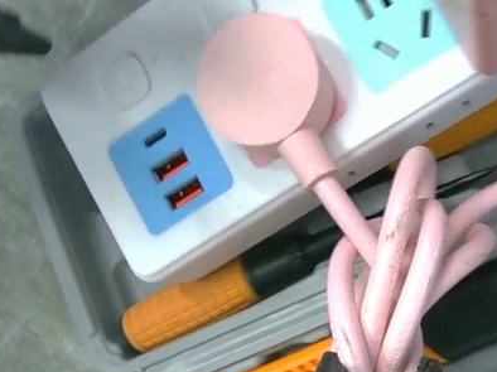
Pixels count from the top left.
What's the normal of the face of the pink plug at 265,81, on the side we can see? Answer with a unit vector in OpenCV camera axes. (-0.35, -0.17, -0.92)
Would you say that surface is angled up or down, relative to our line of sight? up
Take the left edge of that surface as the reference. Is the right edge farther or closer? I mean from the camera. closer
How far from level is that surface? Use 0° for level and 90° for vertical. 4°
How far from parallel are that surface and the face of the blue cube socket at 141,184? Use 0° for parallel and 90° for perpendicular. 6°
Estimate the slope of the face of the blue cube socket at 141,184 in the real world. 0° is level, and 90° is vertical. 6°
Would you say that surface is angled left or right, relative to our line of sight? left
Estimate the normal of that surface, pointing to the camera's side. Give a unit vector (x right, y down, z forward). (-0.44, -0.11, -0.89)
